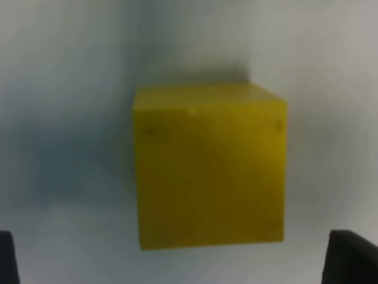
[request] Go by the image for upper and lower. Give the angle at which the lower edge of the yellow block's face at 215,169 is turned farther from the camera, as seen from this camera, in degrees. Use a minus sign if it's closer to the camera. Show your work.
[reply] Normal (right, down, forward): x=0.07, y=0.21, z=-0.97
Result: 16
